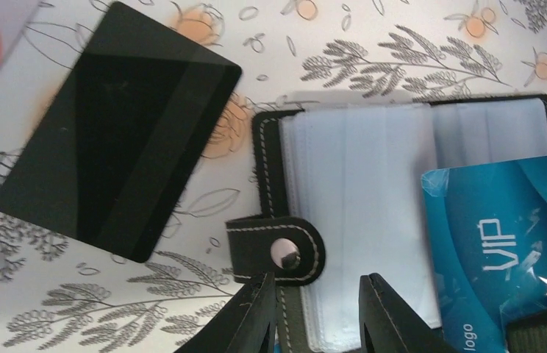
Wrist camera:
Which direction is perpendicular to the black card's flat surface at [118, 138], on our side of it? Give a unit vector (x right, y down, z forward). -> [0.14, -0.04, -0.99]
